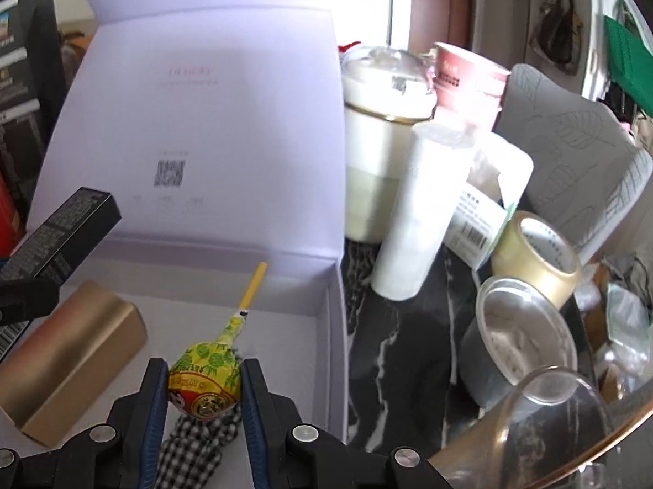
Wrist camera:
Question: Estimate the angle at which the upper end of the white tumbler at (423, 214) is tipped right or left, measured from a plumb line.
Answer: left by 2 degrees

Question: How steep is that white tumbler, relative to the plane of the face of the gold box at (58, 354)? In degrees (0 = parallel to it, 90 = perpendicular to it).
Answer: 88 degrees

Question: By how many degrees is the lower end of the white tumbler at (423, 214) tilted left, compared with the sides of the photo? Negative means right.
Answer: 19

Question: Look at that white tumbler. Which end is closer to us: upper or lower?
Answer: the upper end

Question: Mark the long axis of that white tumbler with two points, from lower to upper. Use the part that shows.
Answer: (388, 299) and (448, 126)

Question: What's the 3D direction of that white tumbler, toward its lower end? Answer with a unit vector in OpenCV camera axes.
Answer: [-0.16, 0.76, 0.63]

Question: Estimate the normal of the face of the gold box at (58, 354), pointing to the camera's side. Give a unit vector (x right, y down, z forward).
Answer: [0.19, -0.74, -0.65]

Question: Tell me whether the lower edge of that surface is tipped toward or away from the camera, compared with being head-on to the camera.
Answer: toward the camera

